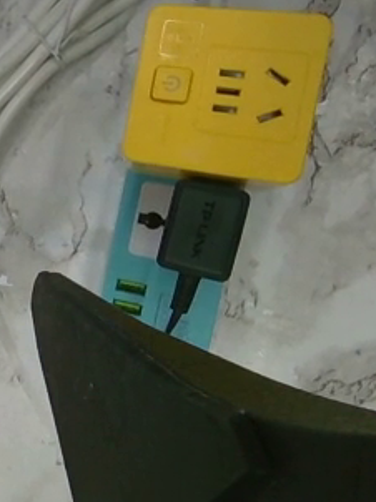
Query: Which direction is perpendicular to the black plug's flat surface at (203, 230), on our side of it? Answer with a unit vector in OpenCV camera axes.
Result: x=0.06, y=0.05, z=-1.00
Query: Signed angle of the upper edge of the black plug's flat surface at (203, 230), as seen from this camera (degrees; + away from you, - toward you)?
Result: -1
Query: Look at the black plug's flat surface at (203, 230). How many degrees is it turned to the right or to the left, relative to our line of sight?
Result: Right by 5 degrees.
